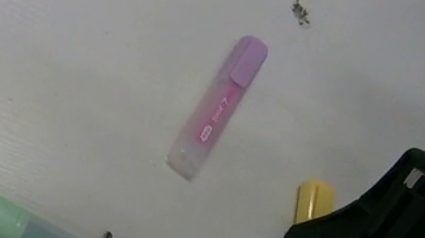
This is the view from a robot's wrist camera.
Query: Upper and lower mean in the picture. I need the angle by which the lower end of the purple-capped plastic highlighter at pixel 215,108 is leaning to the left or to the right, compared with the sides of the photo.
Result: to the left by 31 degrees
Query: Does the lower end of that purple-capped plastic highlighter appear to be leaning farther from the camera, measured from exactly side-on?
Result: no
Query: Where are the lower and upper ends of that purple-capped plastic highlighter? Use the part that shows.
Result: 177,172 and 258,39
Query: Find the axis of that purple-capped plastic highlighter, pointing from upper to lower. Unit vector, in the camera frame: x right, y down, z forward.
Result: (-0.43, 0.74, -0.52)
